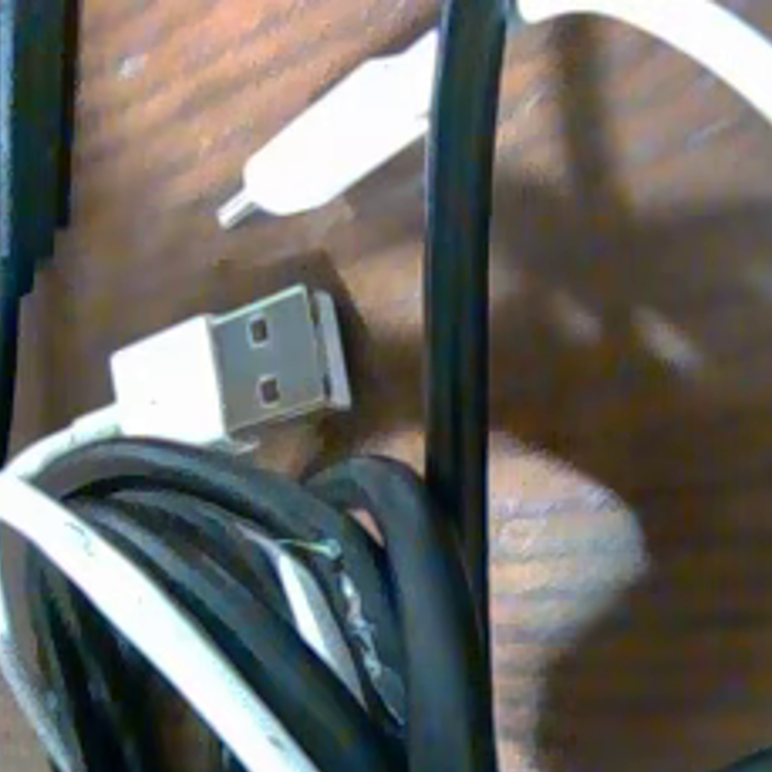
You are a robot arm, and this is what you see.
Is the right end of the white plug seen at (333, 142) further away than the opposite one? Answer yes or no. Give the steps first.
Ends: right (450, 58); left (220, 224)
Axis, left to right (right, down, forward): [0.70, -0.34, -0.63]
Result: No.
